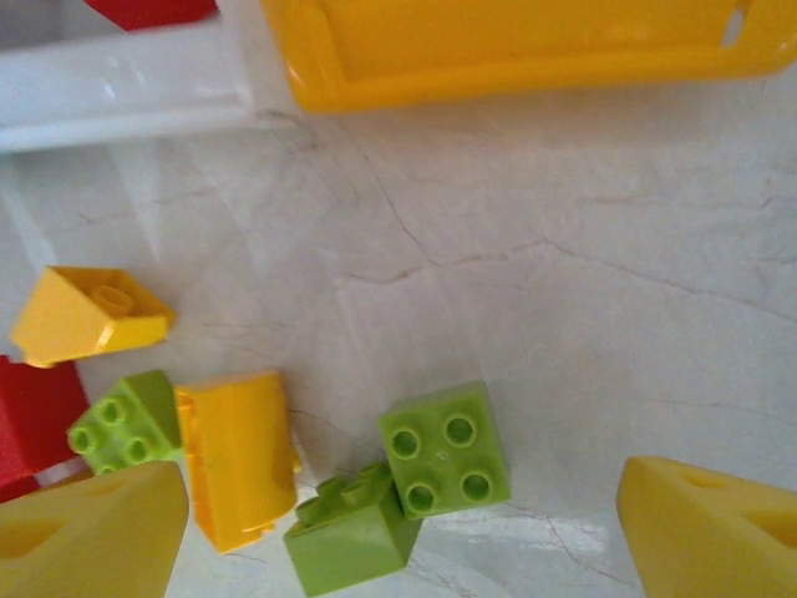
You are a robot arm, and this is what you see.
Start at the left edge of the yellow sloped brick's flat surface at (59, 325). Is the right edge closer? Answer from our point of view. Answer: yes
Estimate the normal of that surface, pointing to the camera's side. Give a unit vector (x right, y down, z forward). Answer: x=-0.22, y=0.02, z=-0.98
